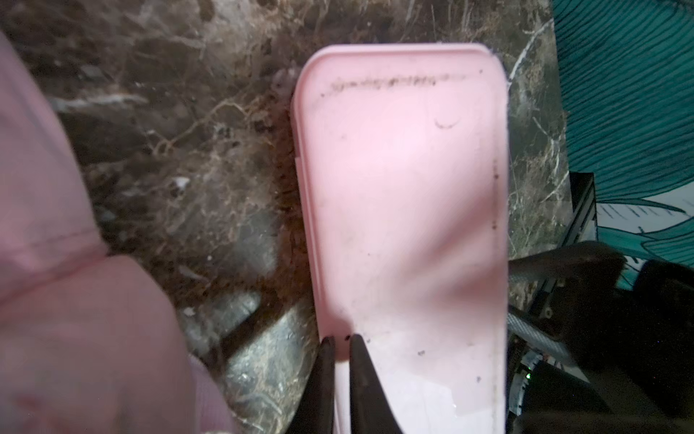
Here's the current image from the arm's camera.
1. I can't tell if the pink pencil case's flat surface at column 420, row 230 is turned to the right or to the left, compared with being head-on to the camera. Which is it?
Right
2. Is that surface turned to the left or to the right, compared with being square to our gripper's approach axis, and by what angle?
Right by 14°
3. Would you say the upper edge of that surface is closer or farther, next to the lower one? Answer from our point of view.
Closer
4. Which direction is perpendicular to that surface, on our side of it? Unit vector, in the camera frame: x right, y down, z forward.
x=0.26, y=0.17, z=-0.95
